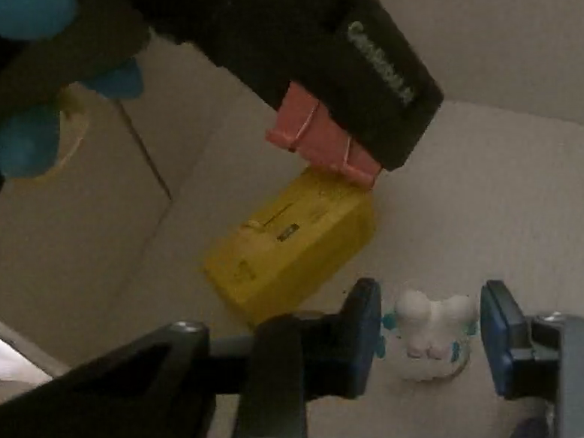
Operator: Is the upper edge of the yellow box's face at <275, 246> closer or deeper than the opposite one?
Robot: deeper
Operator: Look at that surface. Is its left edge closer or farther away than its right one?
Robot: farther away
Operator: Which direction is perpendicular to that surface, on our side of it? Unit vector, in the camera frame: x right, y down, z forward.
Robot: (-0.19, -0.53, -0.82)
